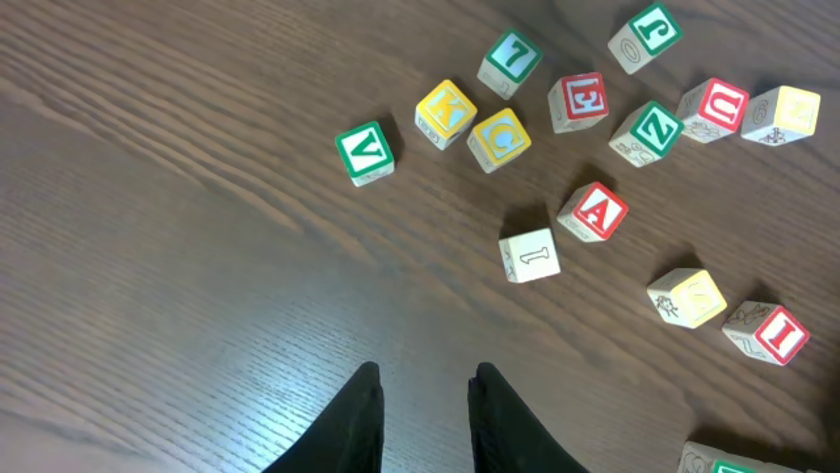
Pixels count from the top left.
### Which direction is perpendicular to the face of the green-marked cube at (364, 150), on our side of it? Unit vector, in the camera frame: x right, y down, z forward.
x=0.04, y=-0.04, z=-1.00

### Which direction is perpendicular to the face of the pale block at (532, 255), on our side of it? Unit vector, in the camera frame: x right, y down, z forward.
x=-0.01, y=-0.04, z=-1.00

